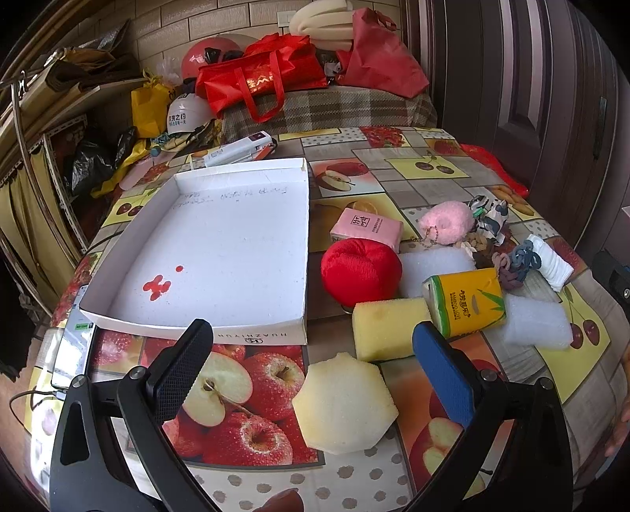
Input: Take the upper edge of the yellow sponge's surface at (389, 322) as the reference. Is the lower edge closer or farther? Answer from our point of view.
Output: Closer
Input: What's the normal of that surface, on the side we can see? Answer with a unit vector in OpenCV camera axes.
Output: [-0.08, -0.59, -0.80]
